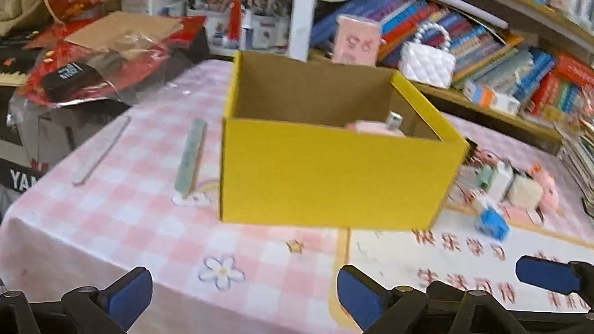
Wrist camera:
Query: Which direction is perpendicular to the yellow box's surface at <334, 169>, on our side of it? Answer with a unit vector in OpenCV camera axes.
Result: [0.10, 0.59, -0.80]
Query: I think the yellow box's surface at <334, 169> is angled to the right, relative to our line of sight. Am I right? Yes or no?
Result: Yes.
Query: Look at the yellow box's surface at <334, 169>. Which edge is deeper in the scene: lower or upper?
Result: Lower.
